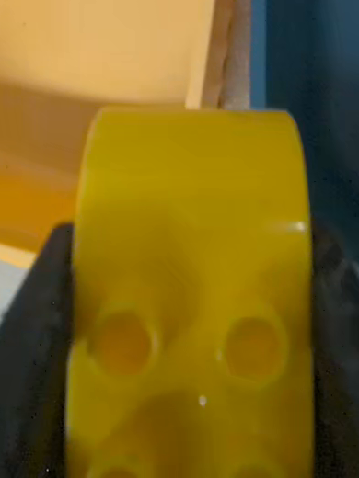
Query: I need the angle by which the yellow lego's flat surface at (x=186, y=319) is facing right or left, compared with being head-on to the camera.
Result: 1° left
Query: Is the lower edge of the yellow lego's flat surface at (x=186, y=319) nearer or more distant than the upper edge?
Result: more distant
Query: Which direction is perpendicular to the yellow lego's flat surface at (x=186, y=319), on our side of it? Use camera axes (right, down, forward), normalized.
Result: (-0.03, 0.14, -0.99)
